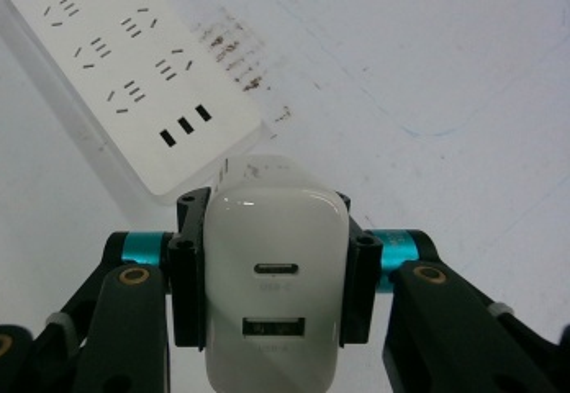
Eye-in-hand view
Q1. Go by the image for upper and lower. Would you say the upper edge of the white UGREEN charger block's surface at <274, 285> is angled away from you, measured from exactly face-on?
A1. No

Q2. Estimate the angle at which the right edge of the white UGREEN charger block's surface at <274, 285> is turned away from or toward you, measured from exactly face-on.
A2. Away from me by 8°

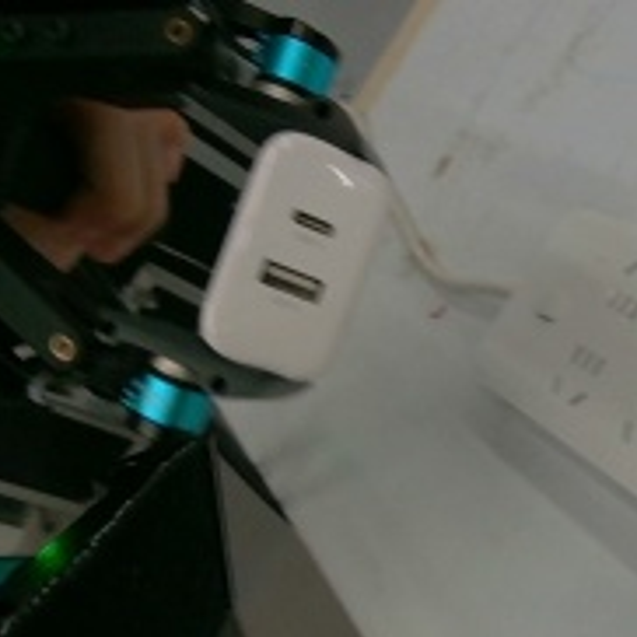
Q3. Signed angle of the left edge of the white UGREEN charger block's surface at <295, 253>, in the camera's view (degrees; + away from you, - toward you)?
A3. -4

